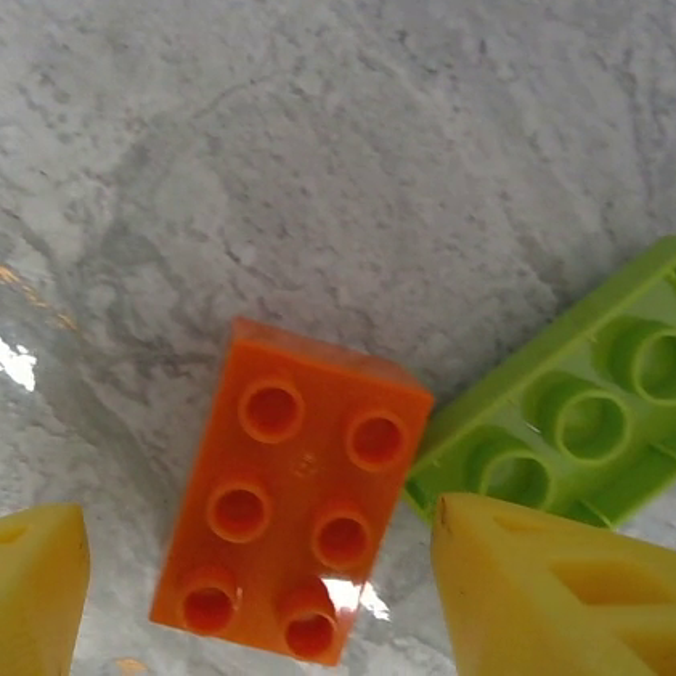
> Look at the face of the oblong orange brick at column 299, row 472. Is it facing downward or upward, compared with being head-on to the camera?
Down.
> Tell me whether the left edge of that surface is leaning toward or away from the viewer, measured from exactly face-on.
Toward.
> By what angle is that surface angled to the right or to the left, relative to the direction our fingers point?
4 deg right.
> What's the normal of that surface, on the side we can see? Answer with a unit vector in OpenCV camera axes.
[0.19, 0.22, -0.96]
